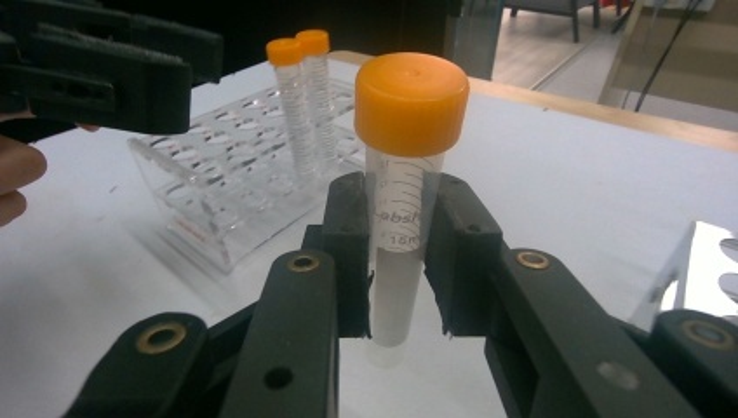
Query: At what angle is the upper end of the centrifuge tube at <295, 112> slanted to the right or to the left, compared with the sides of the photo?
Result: Left by 10°.
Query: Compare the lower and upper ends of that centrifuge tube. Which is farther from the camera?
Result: Lower.
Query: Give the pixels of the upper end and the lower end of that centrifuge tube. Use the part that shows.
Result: <282, 38> and <308, 179>
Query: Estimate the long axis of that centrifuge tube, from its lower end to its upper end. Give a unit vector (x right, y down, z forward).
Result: (-0.04, -0.75, -0.66)
